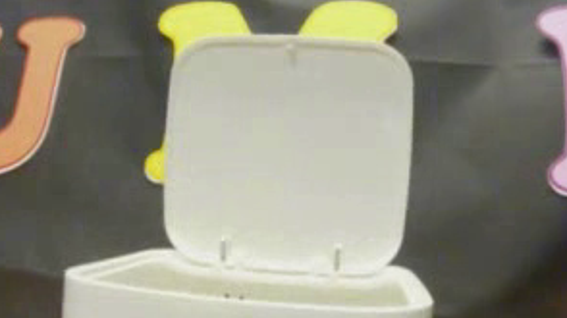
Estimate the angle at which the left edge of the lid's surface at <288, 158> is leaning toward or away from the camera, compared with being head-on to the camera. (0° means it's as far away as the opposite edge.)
11 deg away.
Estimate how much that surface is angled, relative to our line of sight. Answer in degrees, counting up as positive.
0
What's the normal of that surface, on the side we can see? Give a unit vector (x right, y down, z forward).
[-0.20, -0.01, -0.98]
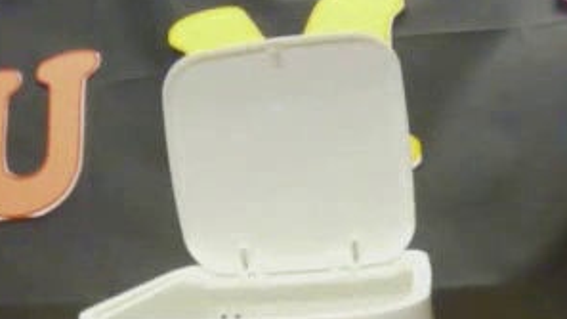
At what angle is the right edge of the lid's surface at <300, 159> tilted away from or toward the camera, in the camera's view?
16 deg toward.
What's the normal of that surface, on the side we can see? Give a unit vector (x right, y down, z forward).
[-0.30, 0.04, -0.95]
